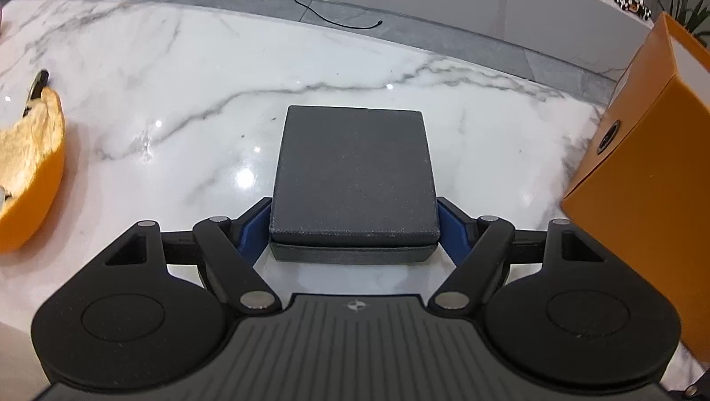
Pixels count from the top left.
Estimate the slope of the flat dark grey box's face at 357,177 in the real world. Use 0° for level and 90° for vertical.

3 deg

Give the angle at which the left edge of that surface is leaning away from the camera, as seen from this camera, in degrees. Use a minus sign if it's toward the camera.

-6

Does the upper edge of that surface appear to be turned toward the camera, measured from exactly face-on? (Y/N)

N

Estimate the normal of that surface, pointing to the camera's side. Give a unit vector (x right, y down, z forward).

[0.08, -0.47, -0.88]

